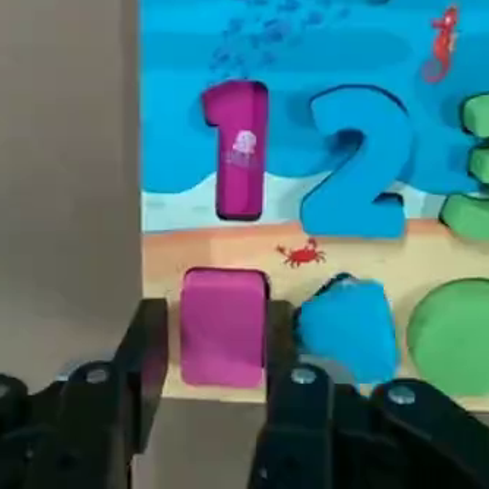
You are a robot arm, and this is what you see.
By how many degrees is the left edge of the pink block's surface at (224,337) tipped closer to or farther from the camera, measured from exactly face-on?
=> farther by 4°
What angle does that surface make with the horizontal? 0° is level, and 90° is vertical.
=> 6°
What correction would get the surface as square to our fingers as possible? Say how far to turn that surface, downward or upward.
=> turn it up by 2°
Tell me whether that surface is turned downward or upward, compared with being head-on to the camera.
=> down
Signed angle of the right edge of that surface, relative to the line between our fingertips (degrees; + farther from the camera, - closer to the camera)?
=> -1
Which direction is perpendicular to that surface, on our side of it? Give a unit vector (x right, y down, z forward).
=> x=-0.04, y=0.33, z=-0.94
